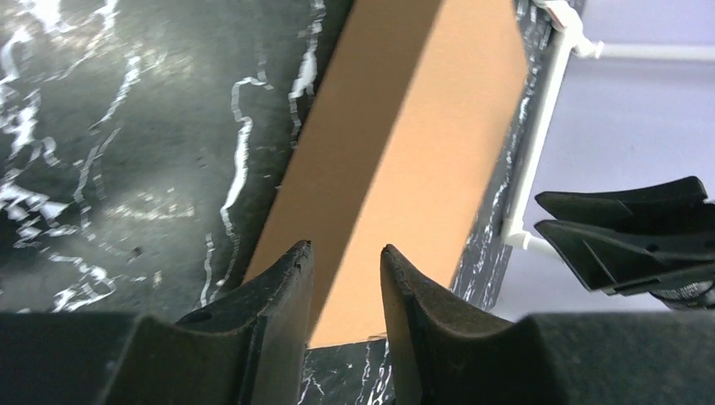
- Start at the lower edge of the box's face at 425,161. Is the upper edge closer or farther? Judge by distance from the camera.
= closer
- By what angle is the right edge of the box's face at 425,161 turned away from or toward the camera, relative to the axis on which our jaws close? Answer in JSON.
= {"direction": "away", "degrees": 50}
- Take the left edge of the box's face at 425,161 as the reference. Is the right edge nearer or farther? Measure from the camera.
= farther
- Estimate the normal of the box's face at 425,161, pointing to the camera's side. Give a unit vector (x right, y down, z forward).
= (0.78, 0.28, -0.56)
